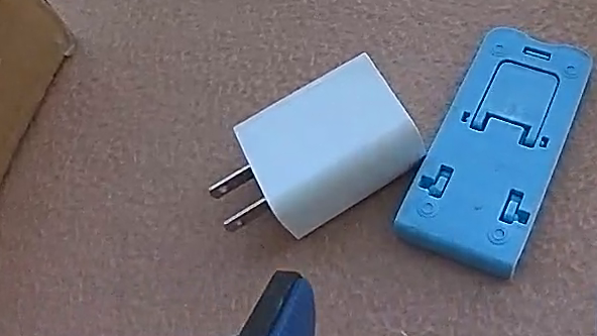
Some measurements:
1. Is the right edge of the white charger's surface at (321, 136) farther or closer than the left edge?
closer
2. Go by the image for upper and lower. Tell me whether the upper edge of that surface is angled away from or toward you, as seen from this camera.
away
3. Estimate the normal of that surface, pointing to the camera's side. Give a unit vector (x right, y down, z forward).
(-0.29, -0.41, -0.87)
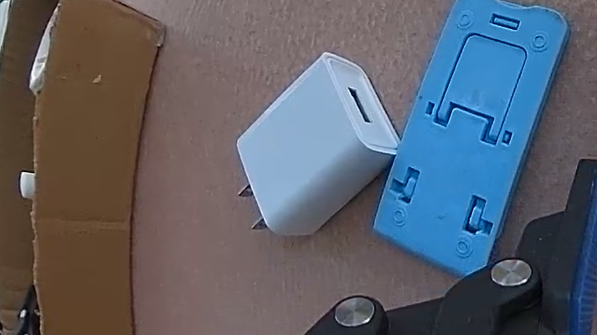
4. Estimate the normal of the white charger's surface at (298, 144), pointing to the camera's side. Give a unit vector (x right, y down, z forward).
(-0.68, -0.05, -0.73)
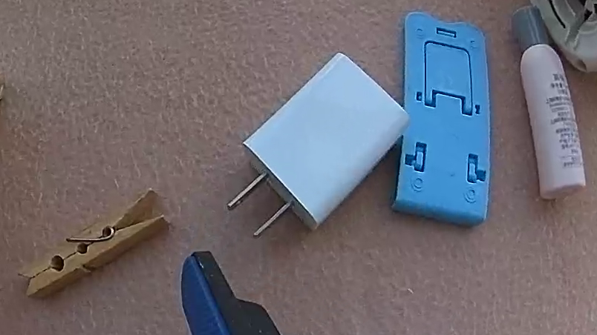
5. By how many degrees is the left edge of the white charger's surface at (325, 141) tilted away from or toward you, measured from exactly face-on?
7° toward
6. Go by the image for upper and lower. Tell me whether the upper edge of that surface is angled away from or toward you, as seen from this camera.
away
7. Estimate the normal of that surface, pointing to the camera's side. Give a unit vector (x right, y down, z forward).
(0.07, -0.25, -0.97)
